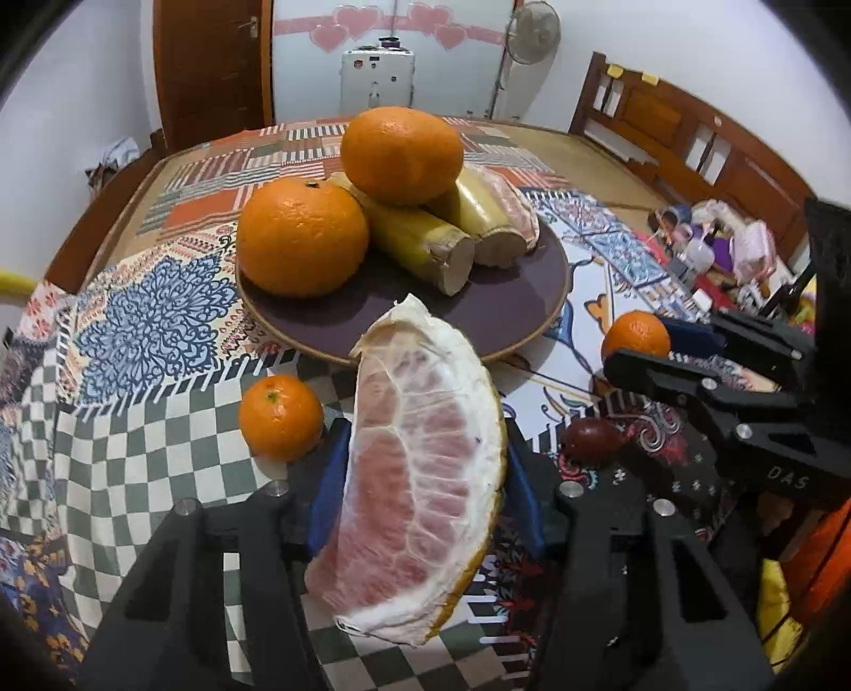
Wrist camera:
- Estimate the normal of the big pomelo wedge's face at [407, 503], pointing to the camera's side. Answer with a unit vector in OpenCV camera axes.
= x=-0.33, y=-0.41, z=-0.85
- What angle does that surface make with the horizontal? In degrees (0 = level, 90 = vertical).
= 27 degrees
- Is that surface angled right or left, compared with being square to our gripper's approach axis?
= Left
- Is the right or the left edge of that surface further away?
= Left
